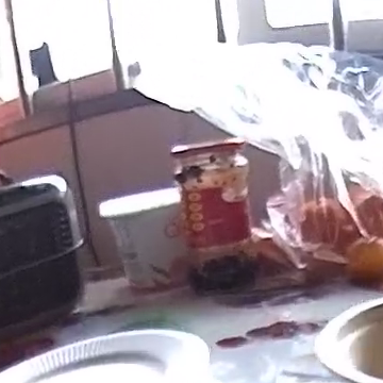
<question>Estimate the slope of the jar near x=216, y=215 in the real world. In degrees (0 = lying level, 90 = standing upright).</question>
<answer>87°.</answer>
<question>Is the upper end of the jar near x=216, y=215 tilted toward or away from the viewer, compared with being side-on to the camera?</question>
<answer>Toward the viewer.</answer>
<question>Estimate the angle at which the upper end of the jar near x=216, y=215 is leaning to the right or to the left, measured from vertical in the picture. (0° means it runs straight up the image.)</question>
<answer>To the left by 5°.</answer>
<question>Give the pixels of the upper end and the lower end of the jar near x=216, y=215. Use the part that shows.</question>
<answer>x=210, y=141 and x=223, y=291</answer>
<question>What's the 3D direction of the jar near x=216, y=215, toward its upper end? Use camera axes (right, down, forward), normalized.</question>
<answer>(-0.11, -0.99, -0.10)</answer>
